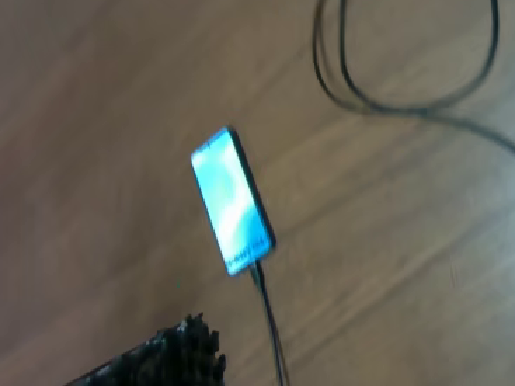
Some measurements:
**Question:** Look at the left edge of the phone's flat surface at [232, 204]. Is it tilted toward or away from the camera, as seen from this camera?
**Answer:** Away

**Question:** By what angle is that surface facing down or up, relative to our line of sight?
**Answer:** 1° up

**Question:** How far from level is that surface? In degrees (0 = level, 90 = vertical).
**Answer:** 1°

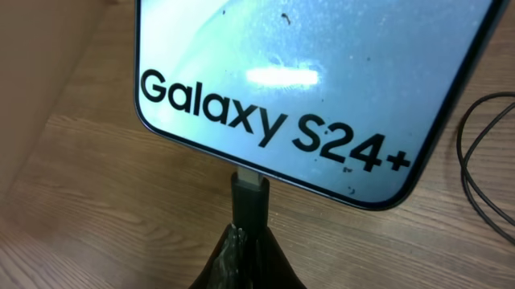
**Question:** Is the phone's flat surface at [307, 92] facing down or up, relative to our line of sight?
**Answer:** Down

